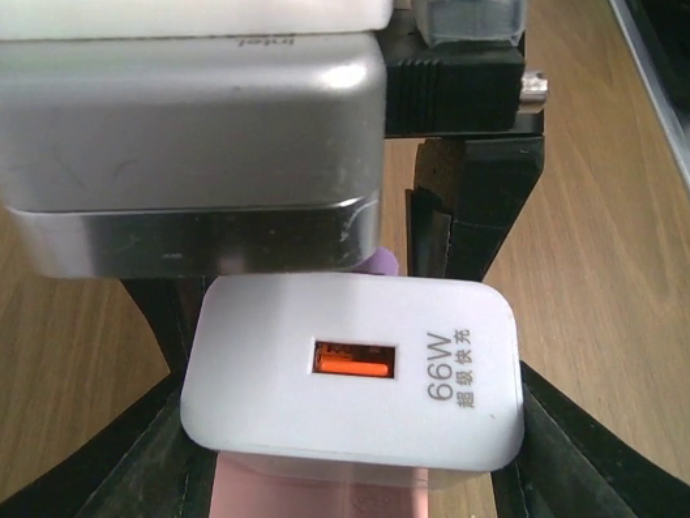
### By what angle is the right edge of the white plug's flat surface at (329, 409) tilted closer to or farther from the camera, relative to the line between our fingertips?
closer to the camera by 2 degrees

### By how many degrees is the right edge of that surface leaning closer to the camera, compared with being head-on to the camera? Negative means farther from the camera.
5

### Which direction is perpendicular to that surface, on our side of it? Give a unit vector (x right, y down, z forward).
(-0.06, -0.37, -0.93)

